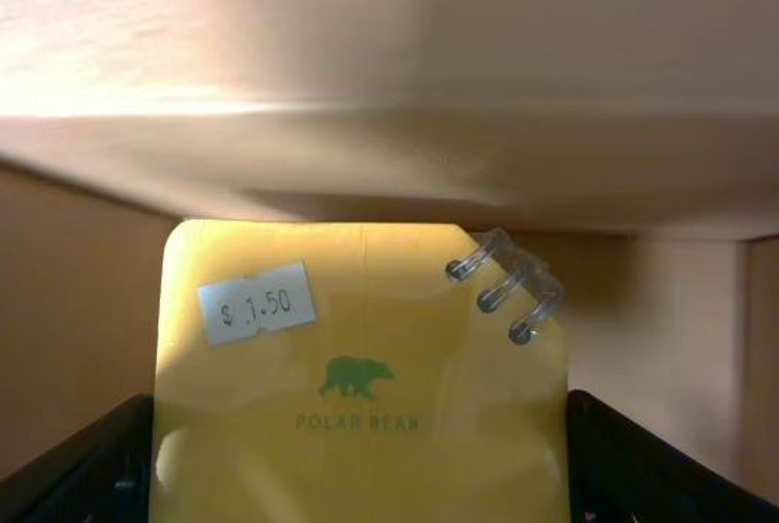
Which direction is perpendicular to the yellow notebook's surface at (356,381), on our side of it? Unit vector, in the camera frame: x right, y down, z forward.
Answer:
(0.08, -0.22, -0.97)
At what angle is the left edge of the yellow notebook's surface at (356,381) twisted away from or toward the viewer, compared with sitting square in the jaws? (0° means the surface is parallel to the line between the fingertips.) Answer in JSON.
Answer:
{"direction": "none", "degrees": 0}
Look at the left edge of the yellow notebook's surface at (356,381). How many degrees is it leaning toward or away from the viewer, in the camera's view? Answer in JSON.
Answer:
{"direction": "toward", "degrees": 1}
